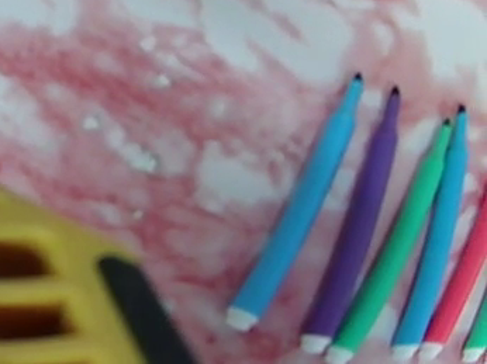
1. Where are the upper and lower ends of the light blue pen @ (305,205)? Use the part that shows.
(358,74) and (234,327)
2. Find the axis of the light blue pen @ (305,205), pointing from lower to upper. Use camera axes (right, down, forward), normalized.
[0.43, -0.84, 0.34]
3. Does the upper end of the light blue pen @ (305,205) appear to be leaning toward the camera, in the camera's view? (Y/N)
N
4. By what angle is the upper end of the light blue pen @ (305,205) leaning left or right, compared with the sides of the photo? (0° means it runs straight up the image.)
right by 26 degrees
